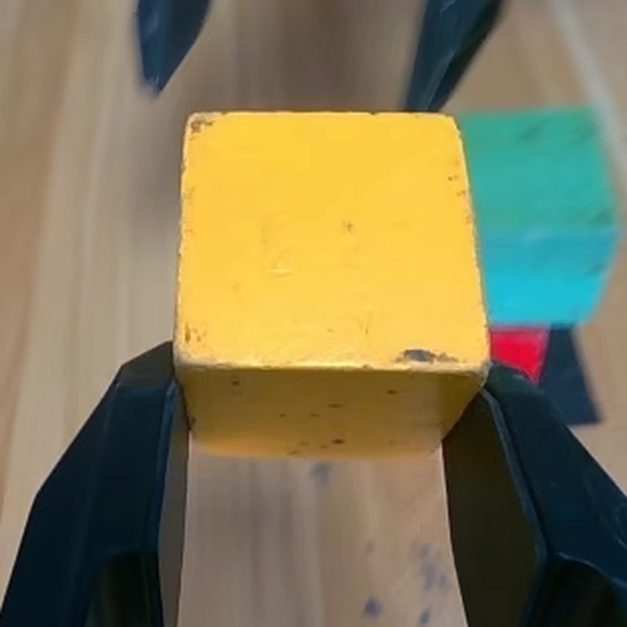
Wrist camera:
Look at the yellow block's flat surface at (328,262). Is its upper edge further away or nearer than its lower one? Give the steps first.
Normal (right, down, forward): [-0.01, -0.41, -0.91]
Result: further away
